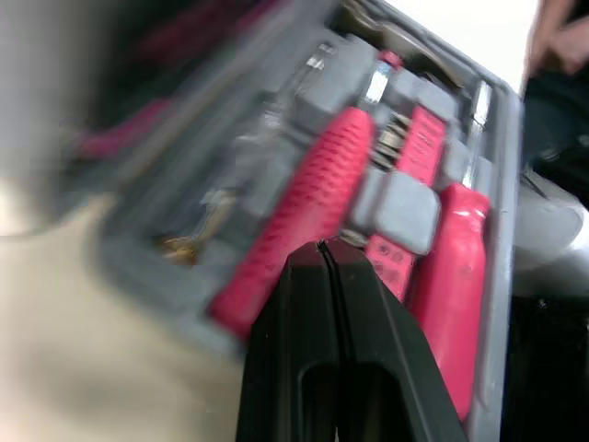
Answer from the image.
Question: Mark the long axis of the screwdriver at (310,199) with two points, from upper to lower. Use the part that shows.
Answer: (398,62) and (227,329)

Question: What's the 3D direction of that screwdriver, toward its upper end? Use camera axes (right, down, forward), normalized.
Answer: (0.46, -0.70, 0.55)

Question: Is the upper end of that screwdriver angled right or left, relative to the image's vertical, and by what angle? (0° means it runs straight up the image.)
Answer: Right by 33°.

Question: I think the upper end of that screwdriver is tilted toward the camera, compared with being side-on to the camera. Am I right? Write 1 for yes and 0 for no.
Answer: 0

